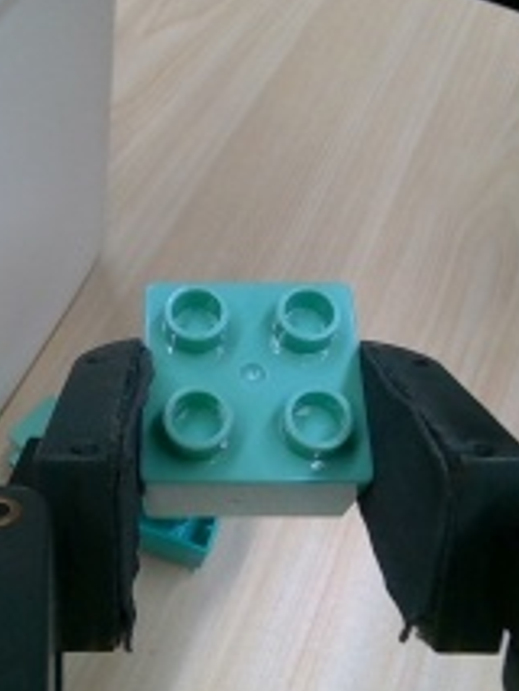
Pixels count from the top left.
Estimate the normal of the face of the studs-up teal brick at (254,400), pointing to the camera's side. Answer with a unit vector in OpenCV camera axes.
[0.02, -0.52, -0.86]
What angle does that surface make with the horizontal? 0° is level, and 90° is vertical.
10 degrees
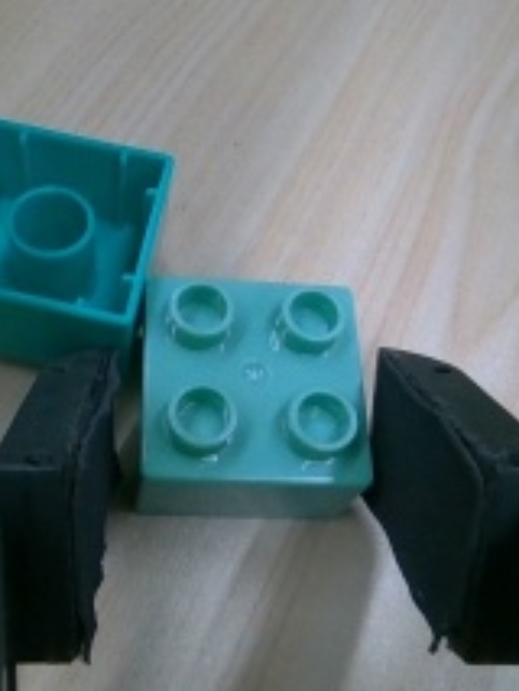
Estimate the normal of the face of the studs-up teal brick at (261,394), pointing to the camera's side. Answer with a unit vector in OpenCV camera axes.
[0.24, -0.44, -0.87]
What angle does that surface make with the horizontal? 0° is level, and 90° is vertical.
3 degrees
